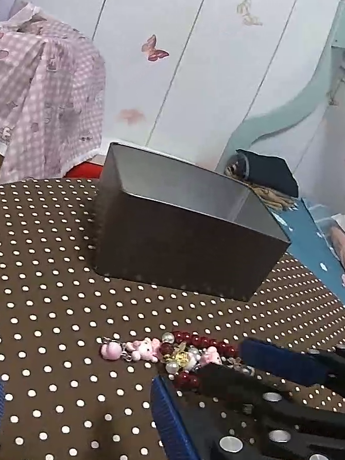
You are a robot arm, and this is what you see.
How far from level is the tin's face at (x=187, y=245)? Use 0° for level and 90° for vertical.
90°
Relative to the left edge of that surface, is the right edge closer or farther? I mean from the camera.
farther
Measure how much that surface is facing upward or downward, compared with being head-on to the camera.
downward by 40°
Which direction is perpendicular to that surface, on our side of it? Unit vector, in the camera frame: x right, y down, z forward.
[0.20, 0.59, -0.79]
